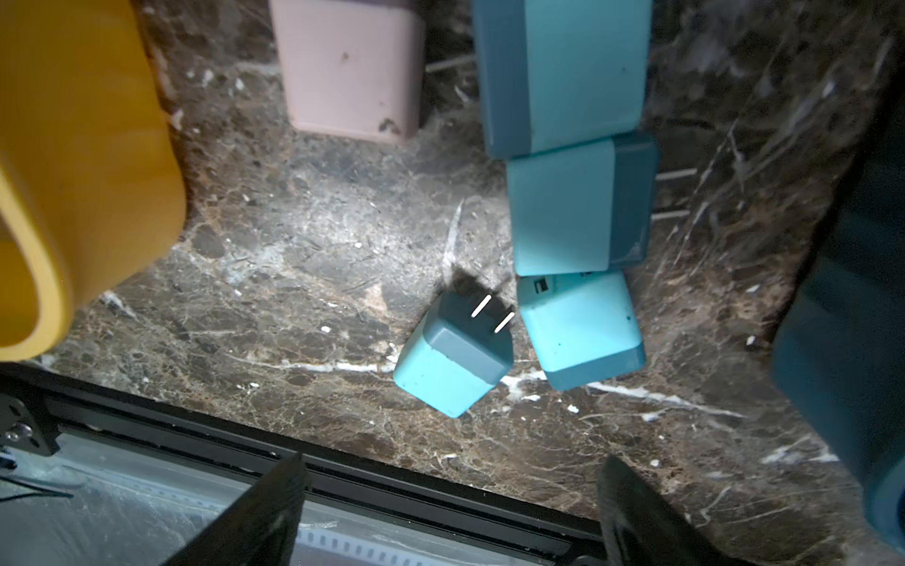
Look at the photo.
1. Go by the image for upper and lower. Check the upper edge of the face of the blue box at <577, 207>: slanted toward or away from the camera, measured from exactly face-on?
toward the camera
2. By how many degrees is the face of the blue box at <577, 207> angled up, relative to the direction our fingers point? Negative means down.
-4
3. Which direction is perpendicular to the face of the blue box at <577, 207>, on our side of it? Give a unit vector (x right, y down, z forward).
(-0.13, 0.49, -0.86)
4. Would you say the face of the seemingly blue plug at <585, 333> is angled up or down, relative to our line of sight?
down
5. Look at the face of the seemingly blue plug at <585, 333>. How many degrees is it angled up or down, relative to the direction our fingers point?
2 degrees down
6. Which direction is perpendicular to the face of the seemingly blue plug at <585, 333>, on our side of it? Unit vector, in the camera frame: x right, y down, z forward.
(-0.11, 0.46, -0.88)
